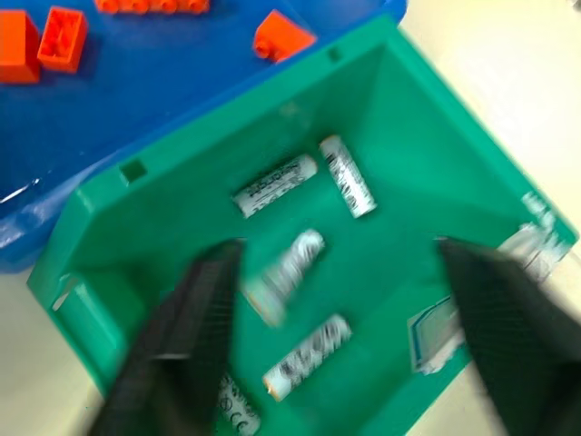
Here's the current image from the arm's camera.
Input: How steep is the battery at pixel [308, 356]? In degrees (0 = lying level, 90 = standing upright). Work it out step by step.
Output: Ends: right [344, 320]; left [269, 394]
Axis, left to right (right, down, forward): [0.74, -0.60, 0.31]
Up: [0.27, -0.23, -0.93]
Result: 3 deg
